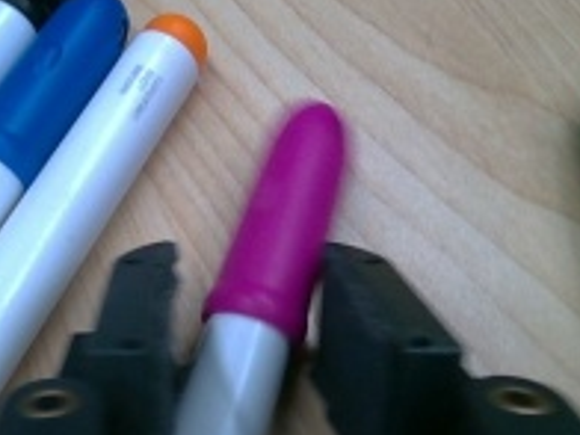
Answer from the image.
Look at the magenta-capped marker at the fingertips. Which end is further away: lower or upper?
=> the upper end
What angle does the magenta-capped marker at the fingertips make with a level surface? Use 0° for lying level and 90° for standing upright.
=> 4 degrees
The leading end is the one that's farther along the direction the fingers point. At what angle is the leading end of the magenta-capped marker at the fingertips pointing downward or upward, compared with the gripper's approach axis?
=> 40 degrees upward
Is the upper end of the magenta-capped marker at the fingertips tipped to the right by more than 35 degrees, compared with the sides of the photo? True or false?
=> false
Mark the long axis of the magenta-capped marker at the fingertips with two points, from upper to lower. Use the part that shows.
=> (322,103) and (250,329)
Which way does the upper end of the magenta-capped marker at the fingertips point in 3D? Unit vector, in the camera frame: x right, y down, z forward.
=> [0.24, -0.78, 0.58]
